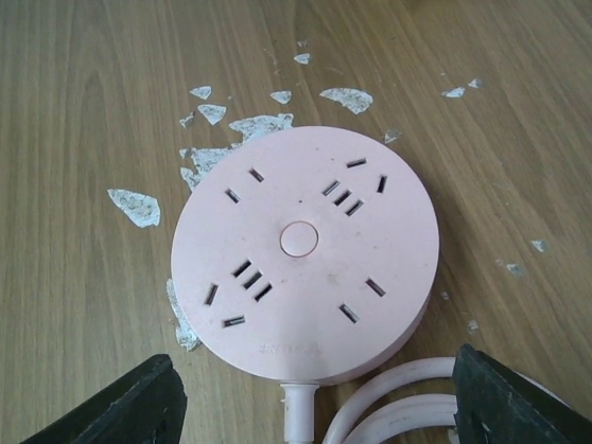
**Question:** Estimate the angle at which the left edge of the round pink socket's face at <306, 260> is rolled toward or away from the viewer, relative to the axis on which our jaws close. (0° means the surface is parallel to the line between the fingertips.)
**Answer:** 8° away from the viewer

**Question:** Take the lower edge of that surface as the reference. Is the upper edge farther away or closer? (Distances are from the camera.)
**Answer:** Farther away

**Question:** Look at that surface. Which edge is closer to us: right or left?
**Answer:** The right edge

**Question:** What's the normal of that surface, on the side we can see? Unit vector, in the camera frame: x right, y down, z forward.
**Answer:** x=-0.19, y=-0.41, z=-0.89

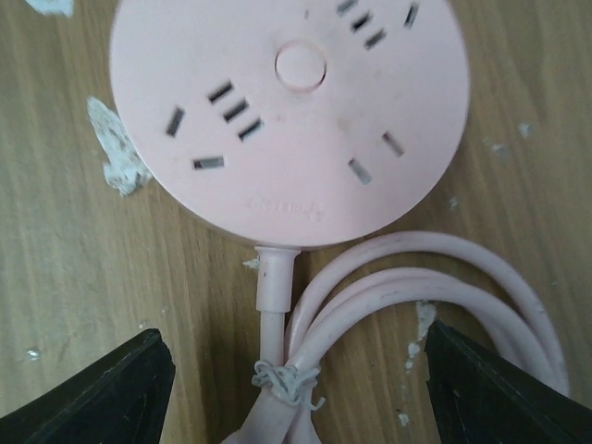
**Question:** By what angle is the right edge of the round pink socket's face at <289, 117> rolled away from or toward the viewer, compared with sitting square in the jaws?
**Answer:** 9° away from the viewer

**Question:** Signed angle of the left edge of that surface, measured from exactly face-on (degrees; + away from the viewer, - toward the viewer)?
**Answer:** -8

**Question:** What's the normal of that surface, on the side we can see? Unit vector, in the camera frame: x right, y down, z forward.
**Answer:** x=0.15, y=-0.10, z=-0.98

